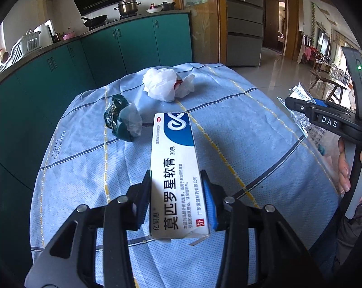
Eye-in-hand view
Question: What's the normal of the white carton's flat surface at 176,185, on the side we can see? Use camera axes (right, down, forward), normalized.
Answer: [-0.01, -0.67, -0.74]

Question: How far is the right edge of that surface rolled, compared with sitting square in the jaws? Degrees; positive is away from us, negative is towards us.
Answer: -3

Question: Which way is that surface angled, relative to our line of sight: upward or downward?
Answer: up

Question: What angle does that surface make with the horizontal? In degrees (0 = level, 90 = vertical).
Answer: 4°

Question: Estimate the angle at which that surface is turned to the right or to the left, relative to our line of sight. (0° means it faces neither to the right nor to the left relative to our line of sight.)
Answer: 2° left

